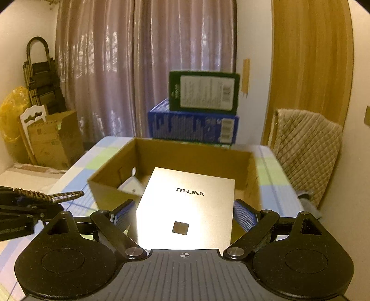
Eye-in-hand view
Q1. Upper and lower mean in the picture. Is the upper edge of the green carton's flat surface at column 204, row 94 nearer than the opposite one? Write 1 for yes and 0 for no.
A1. 1

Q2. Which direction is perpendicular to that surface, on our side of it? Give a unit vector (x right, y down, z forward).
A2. (-0.17, 0.47, -0.87)

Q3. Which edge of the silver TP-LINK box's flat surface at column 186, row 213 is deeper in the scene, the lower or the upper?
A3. Upper

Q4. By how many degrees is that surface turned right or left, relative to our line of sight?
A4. 0°

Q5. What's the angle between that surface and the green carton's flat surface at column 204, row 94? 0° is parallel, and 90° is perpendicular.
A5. 74°

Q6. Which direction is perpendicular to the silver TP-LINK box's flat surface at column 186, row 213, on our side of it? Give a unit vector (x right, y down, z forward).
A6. (0.00, -0.71, -0.71)

